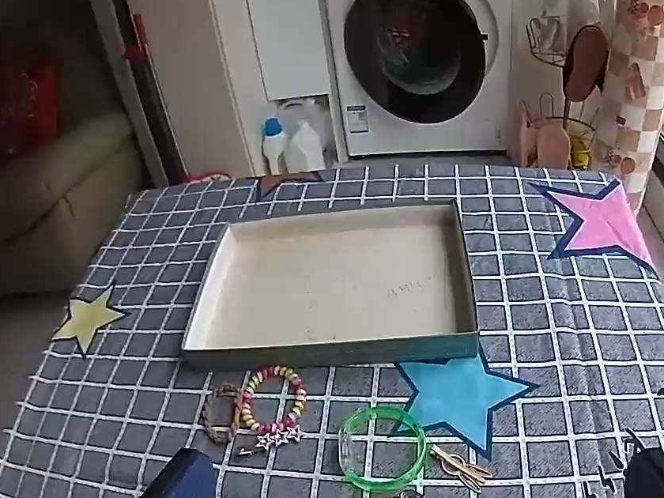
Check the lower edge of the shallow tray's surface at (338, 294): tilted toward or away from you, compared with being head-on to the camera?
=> toward me
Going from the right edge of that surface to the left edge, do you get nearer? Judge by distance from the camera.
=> no
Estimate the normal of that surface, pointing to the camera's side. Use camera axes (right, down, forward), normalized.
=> [-0.18, -0.76, -0.63]
